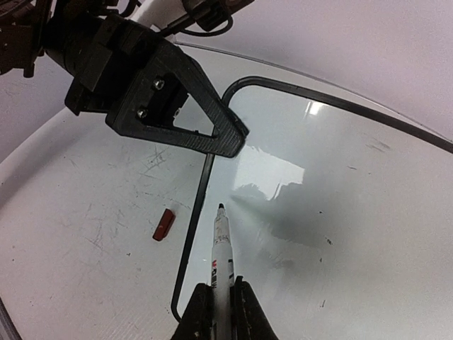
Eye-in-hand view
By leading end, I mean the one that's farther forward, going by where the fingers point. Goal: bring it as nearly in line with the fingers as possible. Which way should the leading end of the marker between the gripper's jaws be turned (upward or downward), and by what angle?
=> 0 deg
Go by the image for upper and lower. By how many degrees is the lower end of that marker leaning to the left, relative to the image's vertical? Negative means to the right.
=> 0
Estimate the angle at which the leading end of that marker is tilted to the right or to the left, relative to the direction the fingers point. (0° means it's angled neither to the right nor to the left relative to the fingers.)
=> 0 deg
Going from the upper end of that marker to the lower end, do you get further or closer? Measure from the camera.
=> closer
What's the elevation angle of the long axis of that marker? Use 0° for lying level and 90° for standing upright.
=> 24 deg
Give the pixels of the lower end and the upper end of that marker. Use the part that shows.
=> (222, 339) and (221, 203)
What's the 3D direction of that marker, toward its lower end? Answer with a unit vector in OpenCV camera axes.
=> [0.02, 0.44, -0.90]
